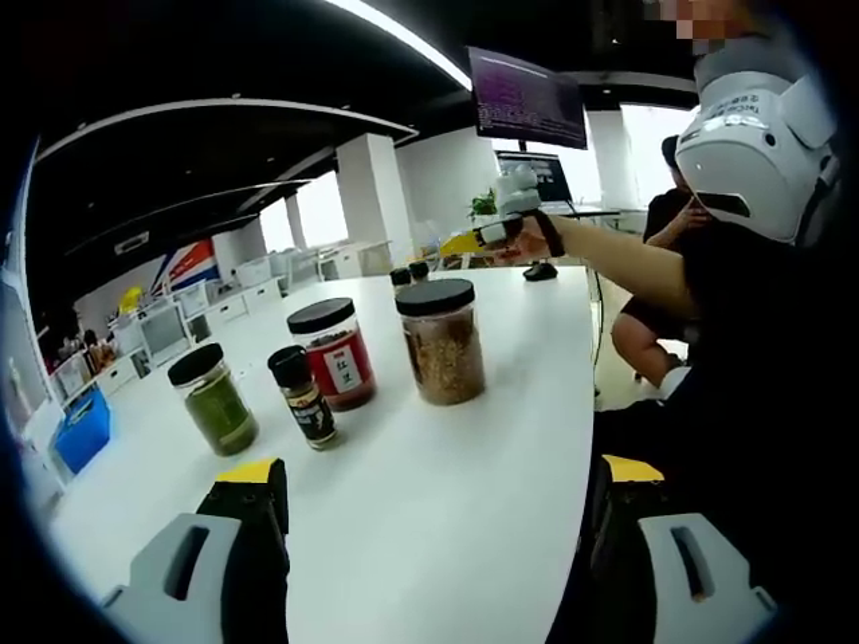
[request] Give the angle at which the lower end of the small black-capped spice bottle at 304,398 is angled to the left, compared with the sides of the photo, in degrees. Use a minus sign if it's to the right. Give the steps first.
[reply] Ends: lower 330,447; upper 283,348
Result: -25
